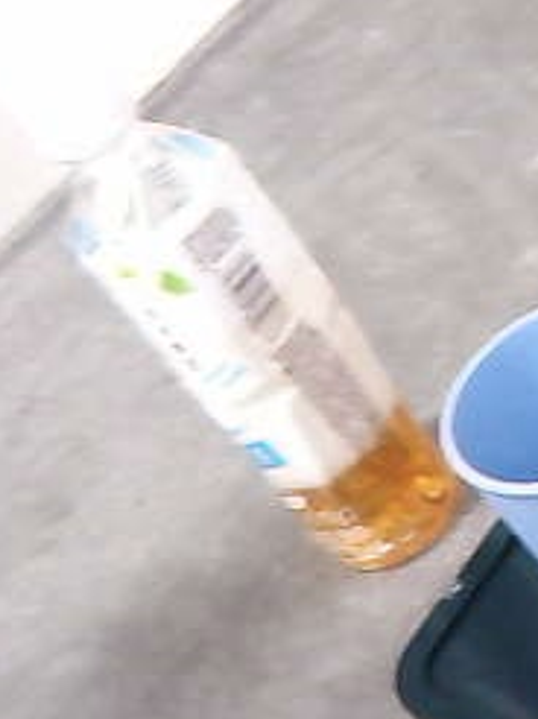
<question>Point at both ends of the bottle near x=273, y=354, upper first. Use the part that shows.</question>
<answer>x=108, y=133 and x=421, y=551</answer>
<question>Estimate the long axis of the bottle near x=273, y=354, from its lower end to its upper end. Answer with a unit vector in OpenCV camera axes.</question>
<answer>(-0.50, -0.68, -0.54)</answer>
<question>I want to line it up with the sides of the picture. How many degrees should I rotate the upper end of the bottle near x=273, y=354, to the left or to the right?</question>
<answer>Turn it 37 degrees to the right</answer>
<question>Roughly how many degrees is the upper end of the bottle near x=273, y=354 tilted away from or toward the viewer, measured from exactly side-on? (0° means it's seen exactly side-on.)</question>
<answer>34 degrees toward the viewer</answer>
